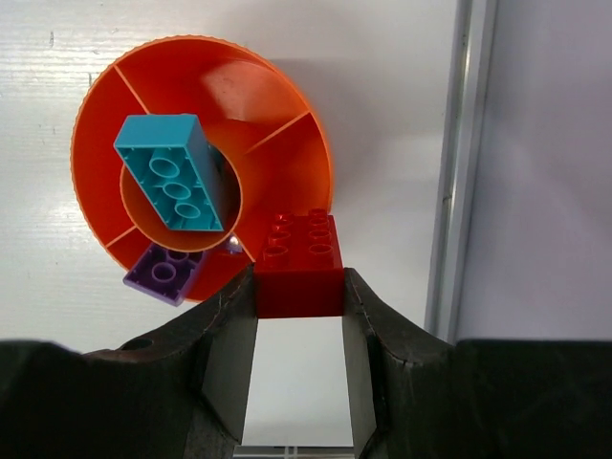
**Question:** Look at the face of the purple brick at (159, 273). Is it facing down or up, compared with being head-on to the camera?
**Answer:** up

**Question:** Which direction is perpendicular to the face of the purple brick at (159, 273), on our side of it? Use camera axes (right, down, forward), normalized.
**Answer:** x=0.29, y=-0.65, z=-0.70

